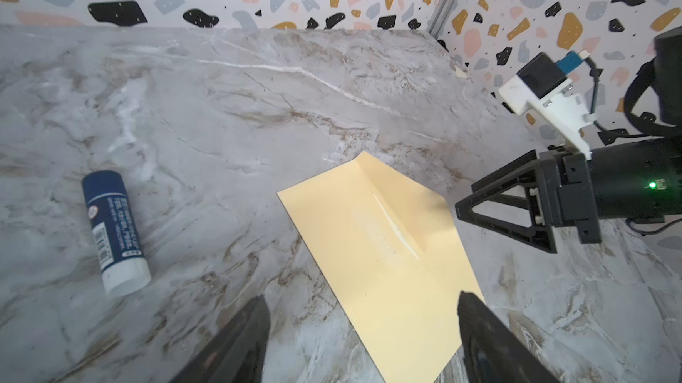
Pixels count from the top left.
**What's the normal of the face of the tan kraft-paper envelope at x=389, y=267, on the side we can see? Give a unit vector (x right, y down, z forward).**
[0.23, -0.53, -0.82]

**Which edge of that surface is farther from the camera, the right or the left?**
the right edge

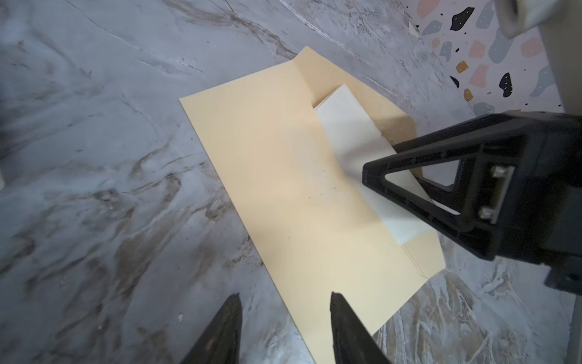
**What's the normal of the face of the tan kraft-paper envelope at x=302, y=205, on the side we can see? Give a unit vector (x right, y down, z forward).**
[0.37, -0.38, -0.85]

